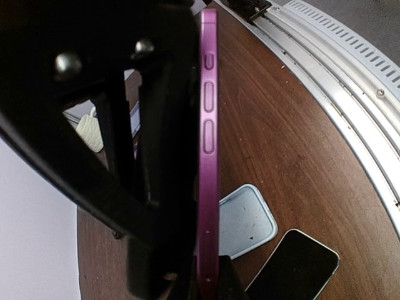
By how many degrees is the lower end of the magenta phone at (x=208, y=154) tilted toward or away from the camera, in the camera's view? Toward by 2°
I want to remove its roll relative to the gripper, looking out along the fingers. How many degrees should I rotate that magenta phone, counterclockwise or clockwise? 0°
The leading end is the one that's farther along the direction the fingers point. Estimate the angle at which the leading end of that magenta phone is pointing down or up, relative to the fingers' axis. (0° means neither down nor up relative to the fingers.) Up by 65°
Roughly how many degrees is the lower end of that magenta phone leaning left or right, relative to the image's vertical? 0°
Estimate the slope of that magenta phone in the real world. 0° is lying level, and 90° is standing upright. 18°
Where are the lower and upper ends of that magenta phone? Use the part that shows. (x=206, y=299) and (x=208, y=9)
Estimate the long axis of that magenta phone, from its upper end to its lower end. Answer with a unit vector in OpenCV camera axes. x=-0.01, y=1.00, z=-0.04
